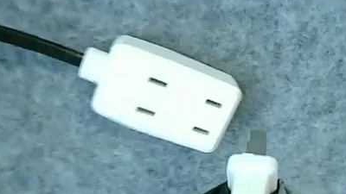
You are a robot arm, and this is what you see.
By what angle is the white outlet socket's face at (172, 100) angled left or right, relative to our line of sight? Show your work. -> Normal (right, down, forward): x=0.01, y=0.29, z=-0.96
Result: 0°
